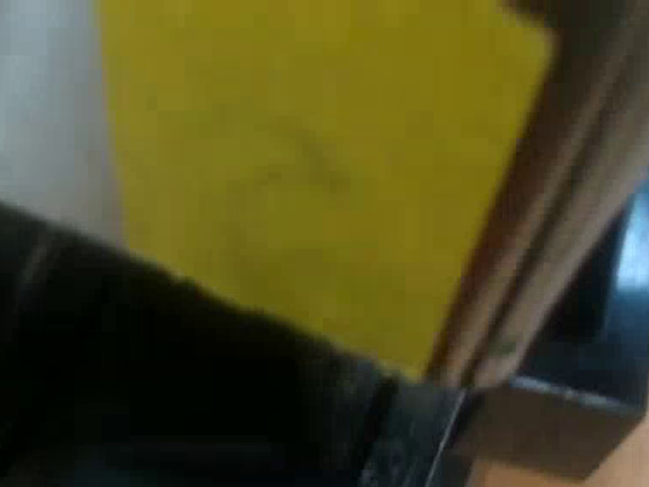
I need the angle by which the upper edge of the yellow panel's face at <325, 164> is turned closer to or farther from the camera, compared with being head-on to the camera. Closer to the camera by 49°
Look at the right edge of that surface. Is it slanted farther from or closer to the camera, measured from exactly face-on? Closer to the camera
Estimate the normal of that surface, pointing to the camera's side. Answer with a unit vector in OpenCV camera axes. x=-0.29, y=0.76, z=-0.57
